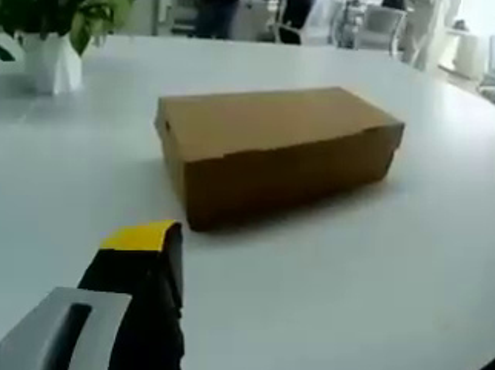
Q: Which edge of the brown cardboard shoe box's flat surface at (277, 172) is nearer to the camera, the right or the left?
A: The left edge.
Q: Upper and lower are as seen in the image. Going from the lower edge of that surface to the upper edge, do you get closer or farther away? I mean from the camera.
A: Closer.
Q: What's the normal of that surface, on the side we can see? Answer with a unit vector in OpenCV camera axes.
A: (0.39, 0.59, -0.70)
